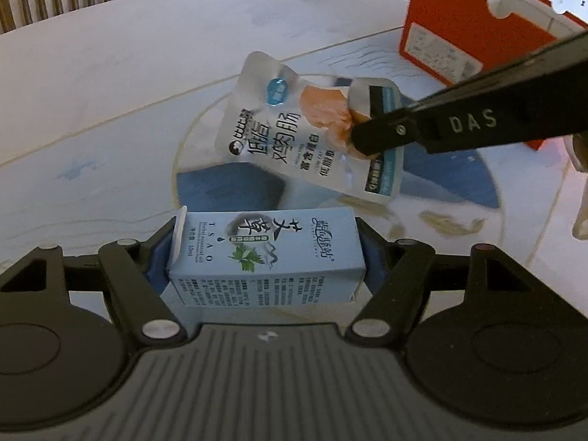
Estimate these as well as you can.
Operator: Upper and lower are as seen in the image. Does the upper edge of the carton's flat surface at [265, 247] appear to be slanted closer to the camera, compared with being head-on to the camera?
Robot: no
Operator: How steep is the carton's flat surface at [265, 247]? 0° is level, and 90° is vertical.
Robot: 5°
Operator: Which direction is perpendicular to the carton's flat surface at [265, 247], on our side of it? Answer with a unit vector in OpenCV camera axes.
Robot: [0.05, -0.58, -0.82]
